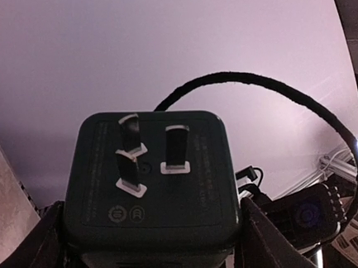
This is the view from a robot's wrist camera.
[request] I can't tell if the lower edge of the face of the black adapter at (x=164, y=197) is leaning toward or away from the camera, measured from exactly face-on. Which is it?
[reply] toward
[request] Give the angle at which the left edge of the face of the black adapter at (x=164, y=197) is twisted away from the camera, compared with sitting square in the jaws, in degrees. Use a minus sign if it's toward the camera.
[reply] 0
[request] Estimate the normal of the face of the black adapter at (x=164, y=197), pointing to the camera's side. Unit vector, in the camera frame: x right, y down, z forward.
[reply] (0.06, -0.55, -0.84)
